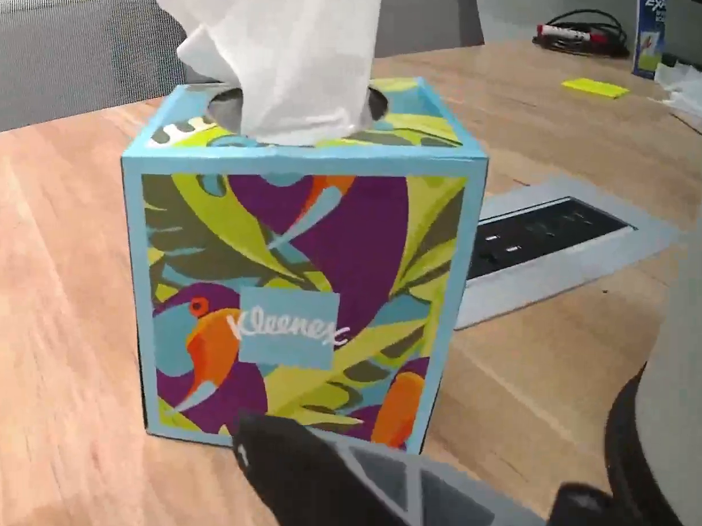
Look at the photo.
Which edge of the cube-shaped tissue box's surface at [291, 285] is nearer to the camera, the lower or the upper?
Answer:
upper
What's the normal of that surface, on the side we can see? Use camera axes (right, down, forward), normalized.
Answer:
[0.07, 0.46, -0.89]
